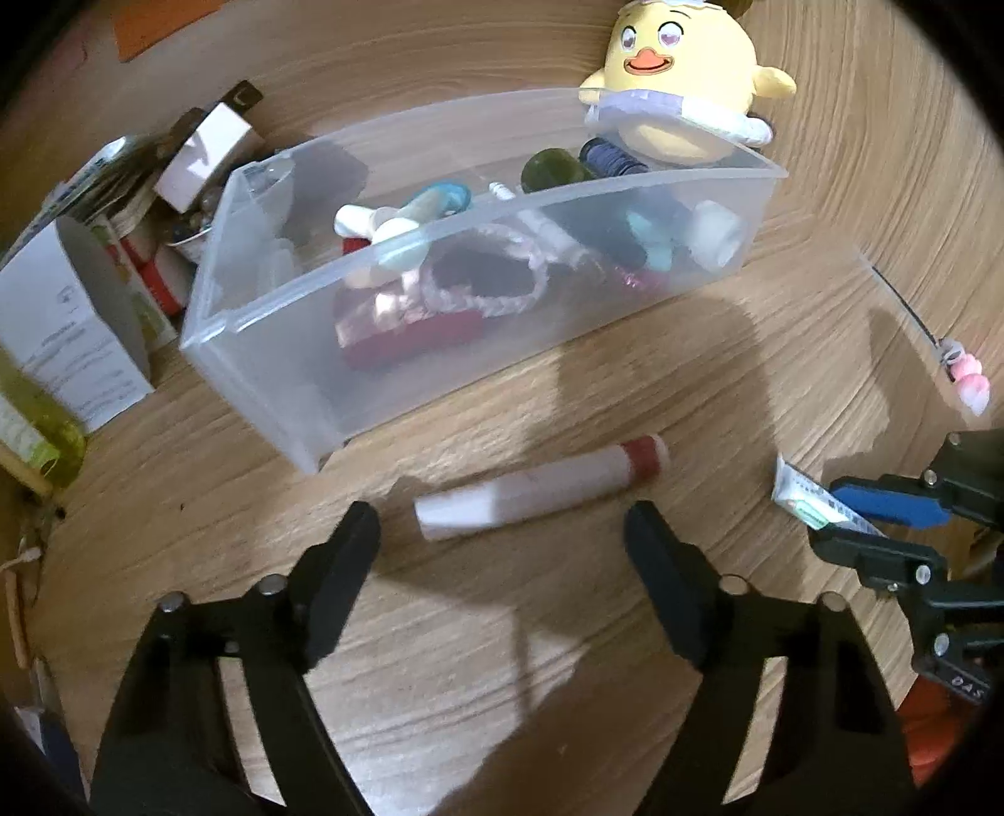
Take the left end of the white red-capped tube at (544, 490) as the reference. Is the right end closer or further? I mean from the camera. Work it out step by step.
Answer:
Ends: right (667, 448); left (419, 524)
Axis, left to right (right, down, forward): x=0.96, y=-0.25, z=0.14
Result: further
